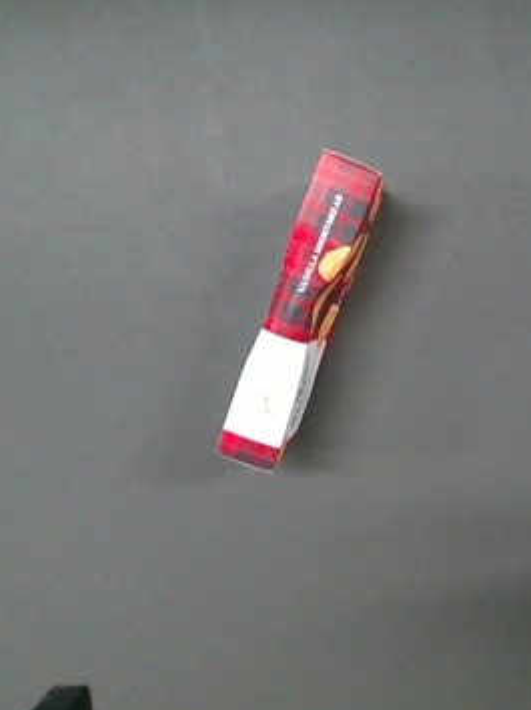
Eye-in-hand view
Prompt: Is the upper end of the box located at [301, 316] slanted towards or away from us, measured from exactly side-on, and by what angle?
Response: 3° towards

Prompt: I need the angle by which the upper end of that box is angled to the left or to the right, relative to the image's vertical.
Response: 19° right

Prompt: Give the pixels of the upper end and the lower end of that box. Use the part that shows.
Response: [355, 161] and [249, 465]

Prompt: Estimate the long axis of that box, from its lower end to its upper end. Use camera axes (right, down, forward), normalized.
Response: (0.33, -0.94, -0.10)

